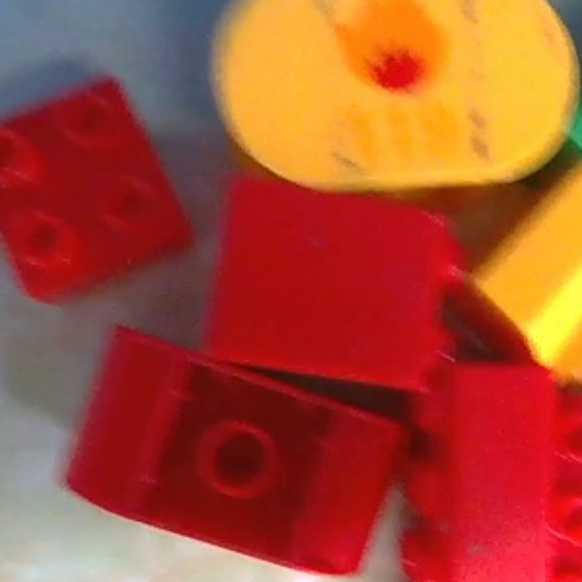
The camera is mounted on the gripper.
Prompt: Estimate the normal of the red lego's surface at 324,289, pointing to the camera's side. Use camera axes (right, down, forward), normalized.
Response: x=0.02, y=-0.09, z=-1.00

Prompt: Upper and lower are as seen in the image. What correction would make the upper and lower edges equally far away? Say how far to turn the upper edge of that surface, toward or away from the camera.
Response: turn it 5 degrees toward the camera

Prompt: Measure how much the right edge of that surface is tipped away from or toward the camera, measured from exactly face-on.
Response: 4 degrees away

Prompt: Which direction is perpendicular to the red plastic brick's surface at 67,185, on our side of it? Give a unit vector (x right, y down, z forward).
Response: x=0.10, y=-0.06, z=-0.99

